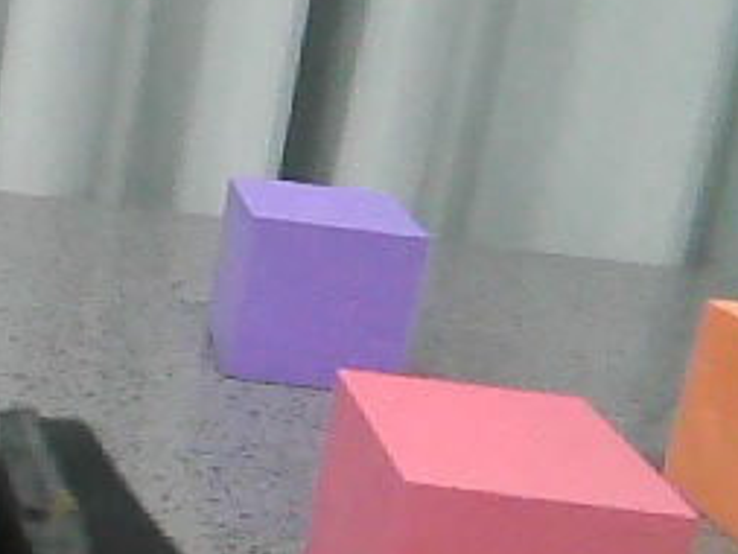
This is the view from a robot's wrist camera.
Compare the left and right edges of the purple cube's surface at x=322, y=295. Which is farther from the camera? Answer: The right edge.
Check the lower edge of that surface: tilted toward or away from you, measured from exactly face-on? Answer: Away from me.
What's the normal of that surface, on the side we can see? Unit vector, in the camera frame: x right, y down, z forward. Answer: (0.24, 0.30, -0.92)
